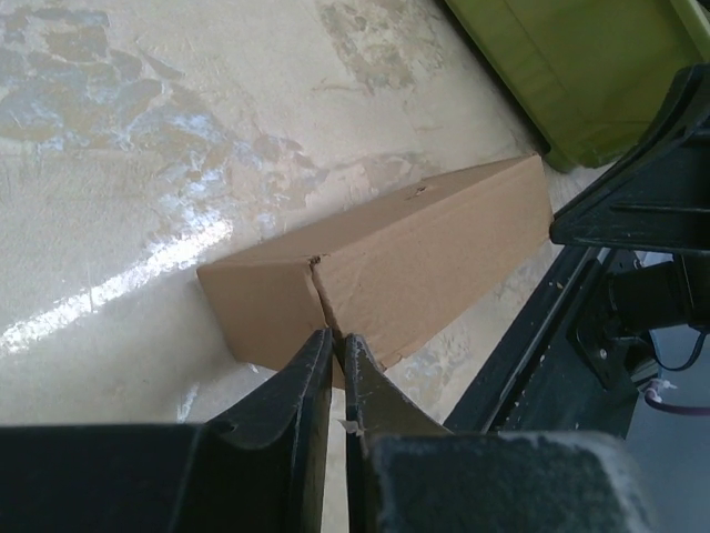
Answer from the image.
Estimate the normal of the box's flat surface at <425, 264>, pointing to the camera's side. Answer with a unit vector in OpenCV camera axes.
x=0.62, y=-0.12, z=-0.78
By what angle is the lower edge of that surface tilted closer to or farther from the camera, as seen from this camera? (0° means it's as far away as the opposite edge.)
10° closer
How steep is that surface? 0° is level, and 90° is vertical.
10°
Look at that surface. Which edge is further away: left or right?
right
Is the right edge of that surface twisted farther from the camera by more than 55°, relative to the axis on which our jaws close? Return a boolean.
false
